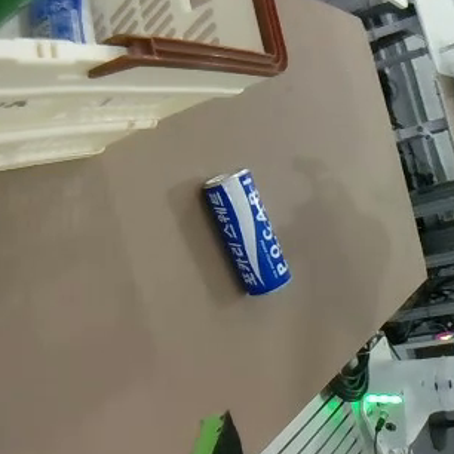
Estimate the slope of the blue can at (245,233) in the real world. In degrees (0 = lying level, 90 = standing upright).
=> 4 degrees
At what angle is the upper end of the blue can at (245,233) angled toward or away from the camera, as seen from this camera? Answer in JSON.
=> {"direction": "toward", "degrees": 11}
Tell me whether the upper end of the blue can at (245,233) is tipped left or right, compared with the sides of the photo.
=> Left
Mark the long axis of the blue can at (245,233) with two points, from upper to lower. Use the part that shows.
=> (217,175) and (274,289)
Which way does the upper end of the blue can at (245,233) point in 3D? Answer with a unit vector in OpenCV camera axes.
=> (-0.44, -0.88, -0.17)
